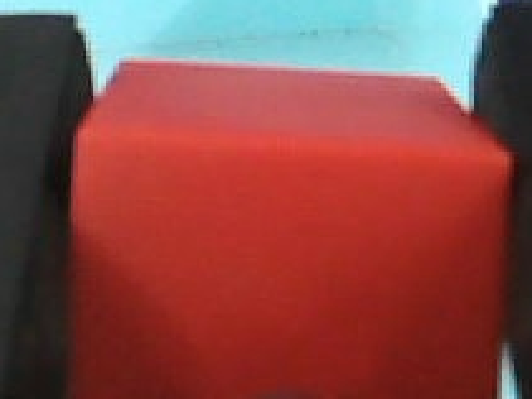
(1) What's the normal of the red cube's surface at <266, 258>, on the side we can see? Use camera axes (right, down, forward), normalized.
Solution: [0.06, 0.38, -0.92]
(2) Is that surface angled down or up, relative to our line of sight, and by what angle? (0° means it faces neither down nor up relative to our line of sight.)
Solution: 25 deg down
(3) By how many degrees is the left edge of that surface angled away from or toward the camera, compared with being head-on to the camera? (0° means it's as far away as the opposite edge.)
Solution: 4 deg toward the camera
